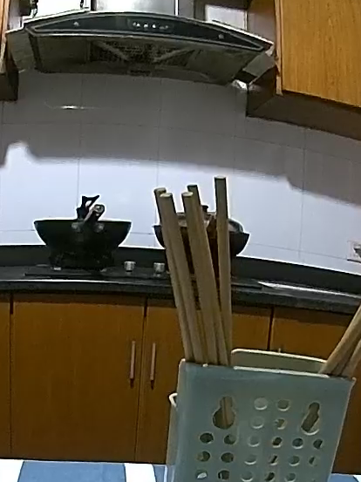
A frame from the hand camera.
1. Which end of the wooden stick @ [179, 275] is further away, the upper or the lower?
the lower end
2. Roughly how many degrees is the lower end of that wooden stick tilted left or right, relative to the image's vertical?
11° right
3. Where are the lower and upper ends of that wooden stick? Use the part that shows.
[194, 363] and [162, 188]
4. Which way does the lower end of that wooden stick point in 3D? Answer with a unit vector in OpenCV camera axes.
x=0.15, y=0.91, z=0.38
